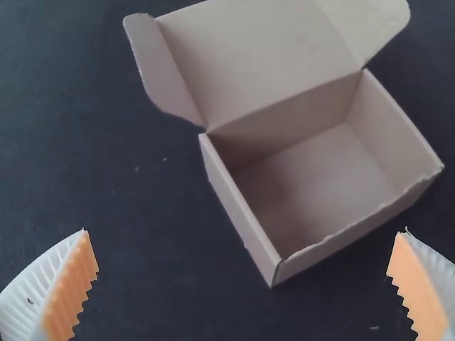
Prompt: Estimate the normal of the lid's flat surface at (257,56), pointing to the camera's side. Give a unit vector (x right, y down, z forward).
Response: (0.11, -0.18, -0.98)

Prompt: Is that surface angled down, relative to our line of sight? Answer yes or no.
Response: no

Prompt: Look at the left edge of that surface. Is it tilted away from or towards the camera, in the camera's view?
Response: towards the camera

